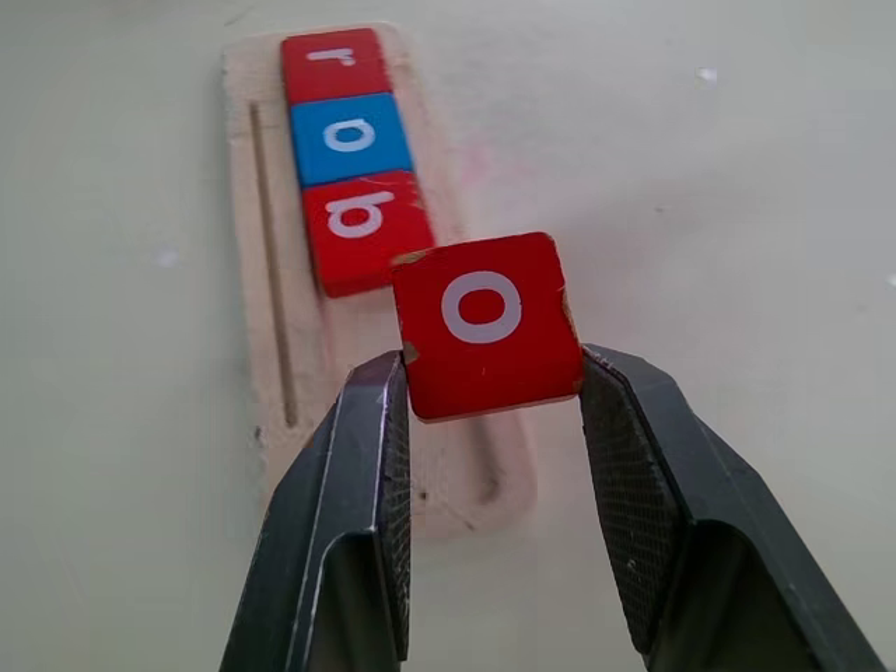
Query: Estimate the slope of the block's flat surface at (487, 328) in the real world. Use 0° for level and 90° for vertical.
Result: 10°
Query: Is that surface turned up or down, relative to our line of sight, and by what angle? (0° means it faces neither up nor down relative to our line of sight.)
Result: up by 18°
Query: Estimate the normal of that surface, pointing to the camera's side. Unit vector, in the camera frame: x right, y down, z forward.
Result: (-0.05, -0.29, -0.95)
